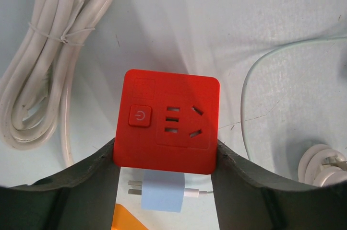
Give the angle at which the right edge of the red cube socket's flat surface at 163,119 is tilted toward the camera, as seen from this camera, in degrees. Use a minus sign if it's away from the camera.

0

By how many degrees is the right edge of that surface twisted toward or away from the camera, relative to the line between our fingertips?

away by 1 degree

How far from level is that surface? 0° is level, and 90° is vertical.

40 degrees

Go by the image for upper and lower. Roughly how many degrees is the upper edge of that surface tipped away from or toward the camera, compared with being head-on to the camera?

away by 11 degrees

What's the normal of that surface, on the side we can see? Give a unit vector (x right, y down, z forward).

[0.04, -0.21, -0.98]

